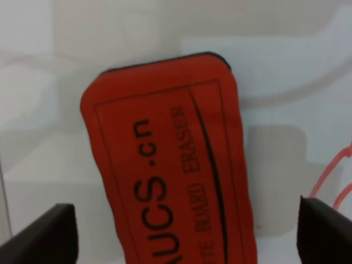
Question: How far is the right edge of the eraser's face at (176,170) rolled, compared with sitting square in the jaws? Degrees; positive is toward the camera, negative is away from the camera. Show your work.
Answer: Normal (right, down, forward): [0.00, 0.38, -0.92]
Line between the fingertips: [1.00, -0.01, 0.00]
Result: 0

